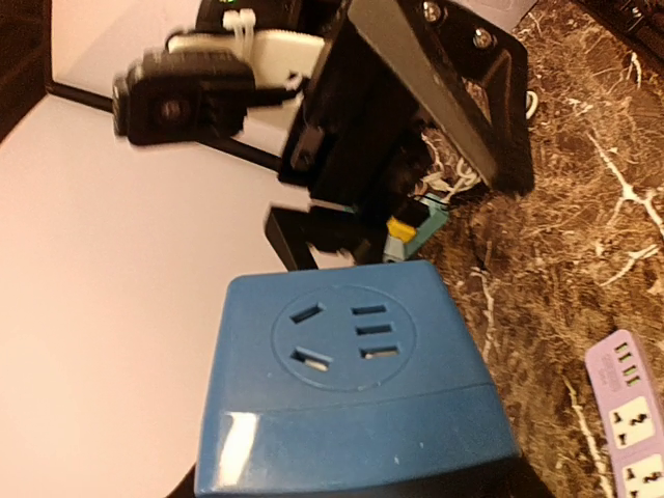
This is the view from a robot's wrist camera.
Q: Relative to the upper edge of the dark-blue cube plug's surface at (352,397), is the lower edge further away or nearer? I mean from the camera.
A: nearer
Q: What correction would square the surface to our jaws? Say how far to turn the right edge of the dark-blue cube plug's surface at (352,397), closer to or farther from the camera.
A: turn it 1 deg farther from the camera
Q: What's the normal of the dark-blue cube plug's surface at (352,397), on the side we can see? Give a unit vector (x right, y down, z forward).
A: (-0.03, -0.83, -0.56)
